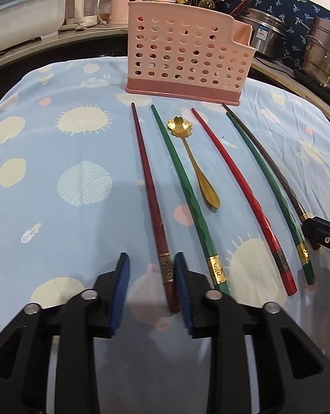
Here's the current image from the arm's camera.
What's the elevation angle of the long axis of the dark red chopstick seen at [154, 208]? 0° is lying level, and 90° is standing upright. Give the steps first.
Ends: upper [132, 103]; lower [175, 313]
Axis, lower to upper (right, down, forward): x=-0.20, y=-0.85, z=0.50
Up: x=0.15, y=-0.53, z=-0.84
Result: 0°
